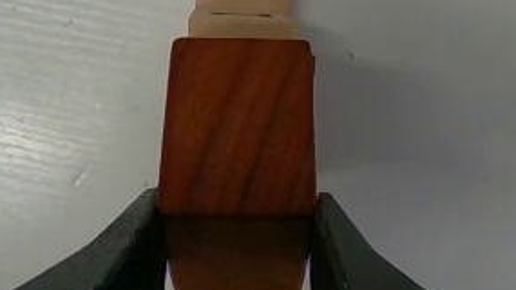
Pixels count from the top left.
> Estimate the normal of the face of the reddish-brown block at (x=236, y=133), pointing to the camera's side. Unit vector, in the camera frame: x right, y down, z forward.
[0.08, -0.38, -0.92]
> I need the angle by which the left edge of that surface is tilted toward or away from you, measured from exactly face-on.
Toward by 3°
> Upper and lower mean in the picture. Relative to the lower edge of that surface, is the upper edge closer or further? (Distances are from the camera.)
Further
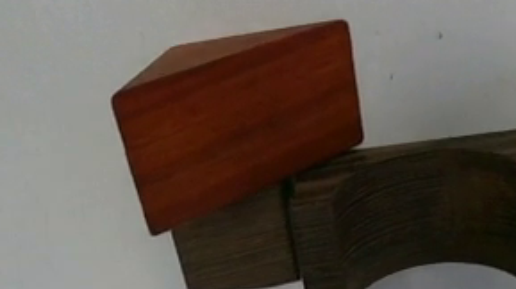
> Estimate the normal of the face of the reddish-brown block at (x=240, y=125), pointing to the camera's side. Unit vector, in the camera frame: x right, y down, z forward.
[0.56, 0.10, -0.82]
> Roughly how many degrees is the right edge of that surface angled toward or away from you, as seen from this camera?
Away by 33°
